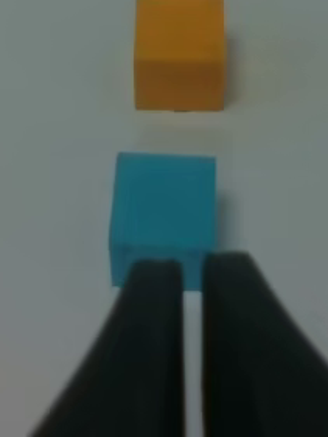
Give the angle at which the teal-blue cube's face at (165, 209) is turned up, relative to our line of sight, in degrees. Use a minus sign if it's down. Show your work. Normal (right, down, forward): (0.02, -0.46, -0.89)
Result: 28
